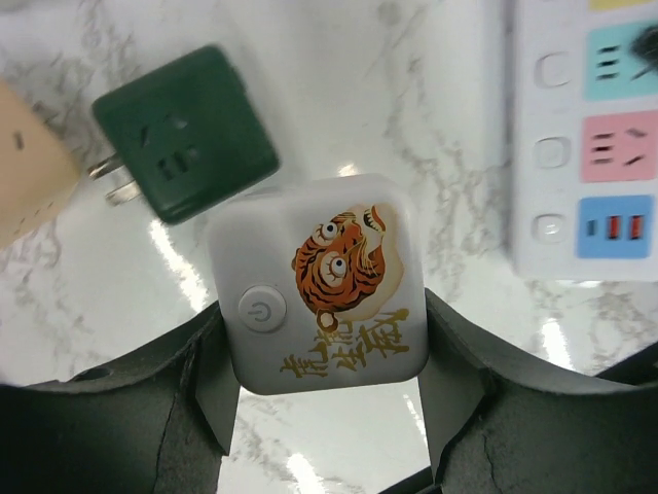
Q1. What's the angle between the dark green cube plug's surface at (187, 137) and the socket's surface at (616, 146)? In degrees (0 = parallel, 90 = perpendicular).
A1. 31°

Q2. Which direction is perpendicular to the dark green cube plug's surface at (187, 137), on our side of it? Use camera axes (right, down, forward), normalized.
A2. [0.17, 0.19, -0.97]

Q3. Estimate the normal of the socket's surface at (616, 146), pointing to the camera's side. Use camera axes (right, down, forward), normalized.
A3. [-0.36, 0.22, -0.91]

